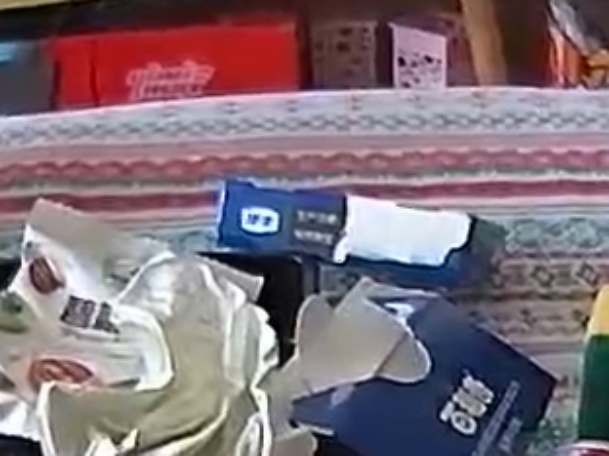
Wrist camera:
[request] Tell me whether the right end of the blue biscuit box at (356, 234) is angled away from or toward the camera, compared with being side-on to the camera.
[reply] Toward.
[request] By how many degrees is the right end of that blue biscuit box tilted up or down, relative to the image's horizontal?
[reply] Down by 11 degrees.
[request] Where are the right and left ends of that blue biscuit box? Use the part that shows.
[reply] (495, 263) and (217, 208)
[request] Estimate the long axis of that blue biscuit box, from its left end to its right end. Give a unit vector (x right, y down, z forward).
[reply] (0.94, 0.18, -0.29)
